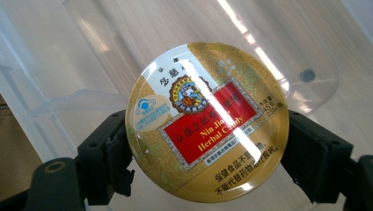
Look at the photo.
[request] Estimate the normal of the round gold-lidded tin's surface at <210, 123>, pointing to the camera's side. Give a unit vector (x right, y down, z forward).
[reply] x=0.00, y=-0.20, z=-0.98
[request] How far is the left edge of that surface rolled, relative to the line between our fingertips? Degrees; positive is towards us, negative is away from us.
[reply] -1
